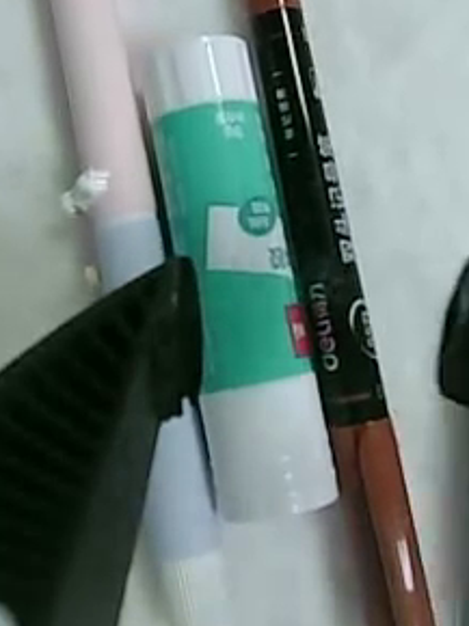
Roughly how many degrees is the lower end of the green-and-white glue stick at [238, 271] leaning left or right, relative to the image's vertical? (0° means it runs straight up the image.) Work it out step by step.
Ends: lower [283, 516]; upper [194, 36]
Result: Right by 11 degrees.

